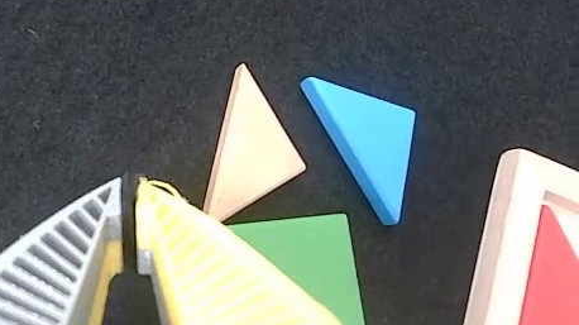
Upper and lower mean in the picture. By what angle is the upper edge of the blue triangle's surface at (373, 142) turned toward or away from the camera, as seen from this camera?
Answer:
11° away from the camera.
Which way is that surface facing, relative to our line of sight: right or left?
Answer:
Right.
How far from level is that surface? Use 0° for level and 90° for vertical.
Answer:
2°.
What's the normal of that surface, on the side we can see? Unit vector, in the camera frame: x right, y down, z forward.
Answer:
x=0.31, y=-0.14, z=-0.94
